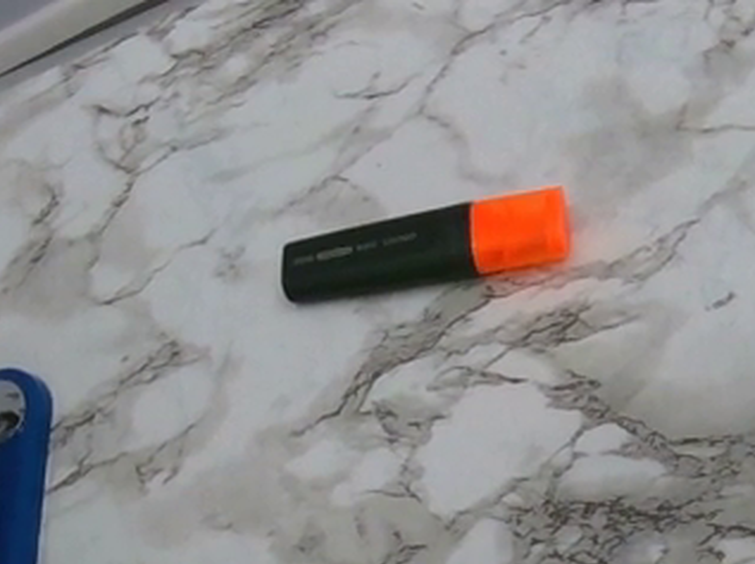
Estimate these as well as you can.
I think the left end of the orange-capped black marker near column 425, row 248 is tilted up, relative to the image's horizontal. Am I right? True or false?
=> False
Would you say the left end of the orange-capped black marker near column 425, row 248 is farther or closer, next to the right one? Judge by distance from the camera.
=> Farther
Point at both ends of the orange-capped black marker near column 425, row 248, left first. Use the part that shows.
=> column 280, row 276 and column 568, row 222
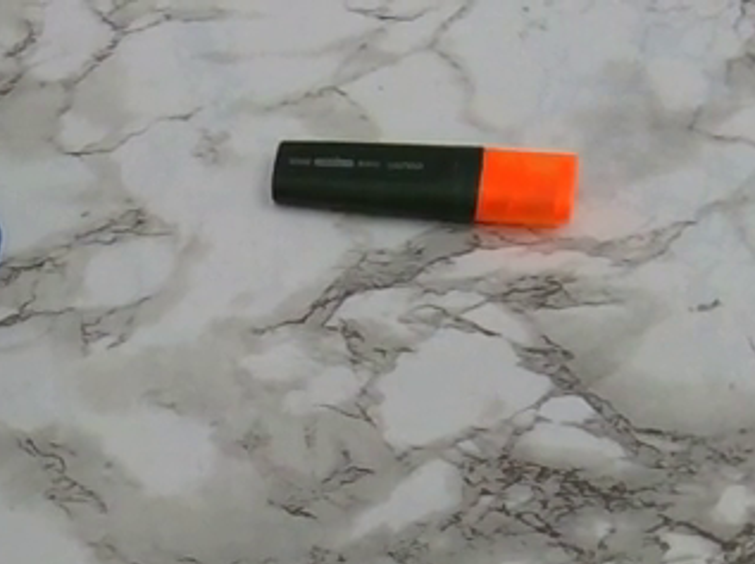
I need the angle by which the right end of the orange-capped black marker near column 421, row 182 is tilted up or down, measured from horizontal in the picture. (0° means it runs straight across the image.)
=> Down by 4°
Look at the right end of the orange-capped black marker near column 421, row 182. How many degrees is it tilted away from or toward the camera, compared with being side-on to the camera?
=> Toward by 3°
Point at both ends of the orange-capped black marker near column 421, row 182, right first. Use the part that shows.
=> column 574, row 195 and column 273, row 171
